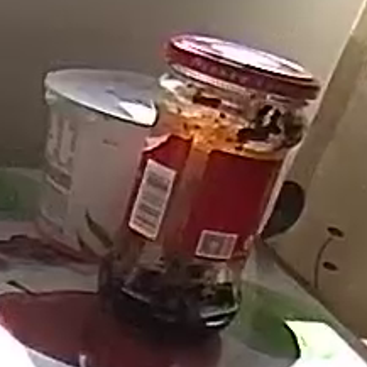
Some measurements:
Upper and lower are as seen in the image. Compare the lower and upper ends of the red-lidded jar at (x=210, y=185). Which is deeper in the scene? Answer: the lower end
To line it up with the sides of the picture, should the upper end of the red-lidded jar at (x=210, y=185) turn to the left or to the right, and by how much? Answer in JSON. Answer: {"turn": "left", "degrees": 15}
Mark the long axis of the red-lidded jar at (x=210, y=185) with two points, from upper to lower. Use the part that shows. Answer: (x=249, y=46) and (x=172, y=327)
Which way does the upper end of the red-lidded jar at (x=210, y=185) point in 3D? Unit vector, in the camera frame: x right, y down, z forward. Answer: (0.23, -0.94, -0.26)
